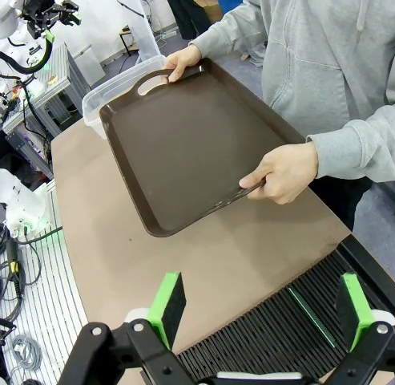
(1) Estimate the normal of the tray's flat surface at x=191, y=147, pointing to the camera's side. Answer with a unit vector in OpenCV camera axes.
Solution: (-0.19, -0.54, -0.82)
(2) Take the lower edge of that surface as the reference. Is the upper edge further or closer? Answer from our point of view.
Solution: further
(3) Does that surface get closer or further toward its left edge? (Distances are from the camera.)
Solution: further
